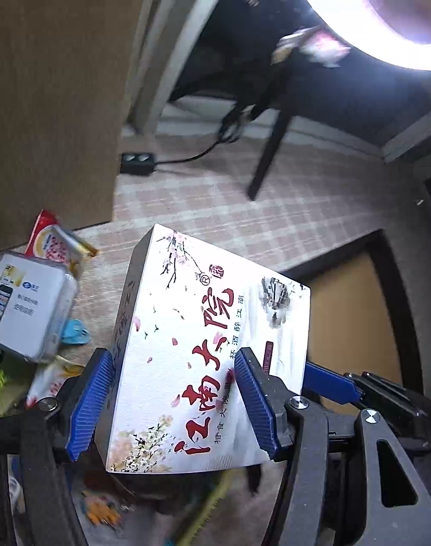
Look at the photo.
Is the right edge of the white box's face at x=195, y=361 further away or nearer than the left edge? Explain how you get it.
Normal (right, down, forward): [0.56, -0.20, -0.81]
Result: further away
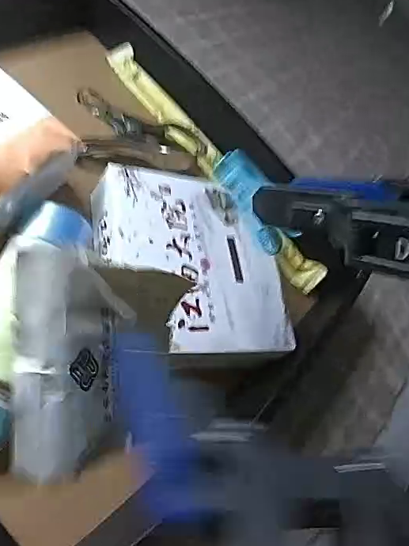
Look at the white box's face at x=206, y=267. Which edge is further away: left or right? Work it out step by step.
Normal (right, down, forward): [0.53, -0.39, -0.75]
Result: the right edge
